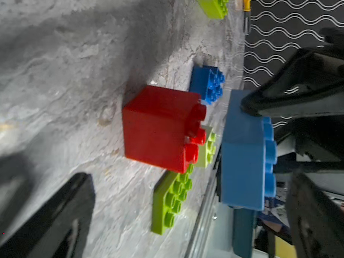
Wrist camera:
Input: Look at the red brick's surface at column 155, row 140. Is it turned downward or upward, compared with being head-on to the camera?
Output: down
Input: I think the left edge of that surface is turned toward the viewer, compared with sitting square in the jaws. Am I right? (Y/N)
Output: N
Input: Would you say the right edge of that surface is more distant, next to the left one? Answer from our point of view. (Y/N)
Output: N
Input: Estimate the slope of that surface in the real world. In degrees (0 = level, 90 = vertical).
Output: 86 deg
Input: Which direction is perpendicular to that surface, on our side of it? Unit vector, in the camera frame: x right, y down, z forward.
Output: [-0.31, 0.51, -0.80]
